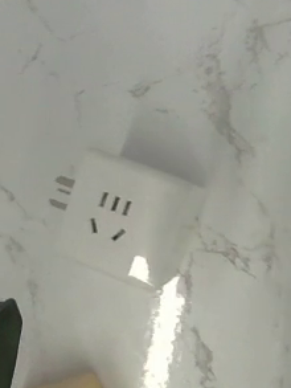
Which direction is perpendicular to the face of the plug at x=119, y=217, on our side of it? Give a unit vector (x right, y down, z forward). [-0.31, -0.06, -0.95]
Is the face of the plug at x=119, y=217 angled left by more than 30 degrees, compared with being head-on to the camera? no
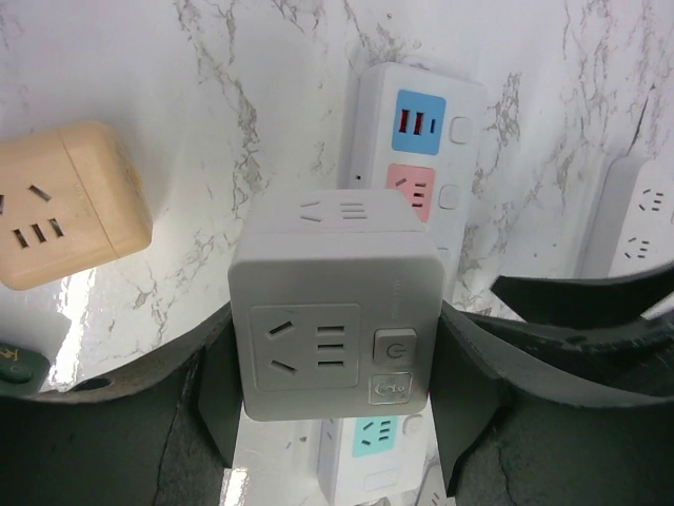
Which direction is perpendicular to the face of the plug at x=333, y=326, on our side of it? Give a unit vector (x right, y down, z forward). [0.05, 0.42, -0.91]
